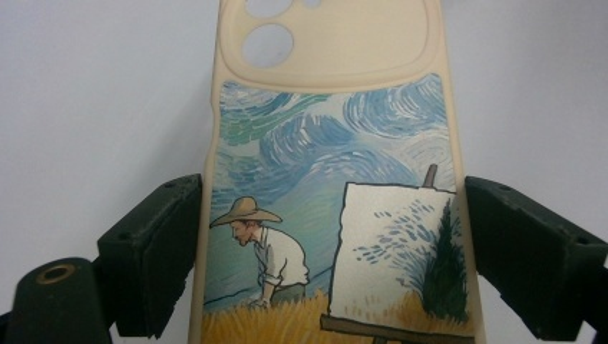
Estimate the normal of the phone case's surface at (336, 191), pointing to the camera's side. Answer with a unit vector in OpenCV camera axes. (-0.01, -0.32, -0.95)
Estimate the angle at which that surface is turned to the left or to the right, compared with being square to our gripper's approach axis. 1 deg to the left
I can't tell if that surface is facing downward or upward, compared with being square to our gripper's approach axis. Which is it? Upward
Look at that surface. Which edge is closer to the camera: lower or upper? The lower edge
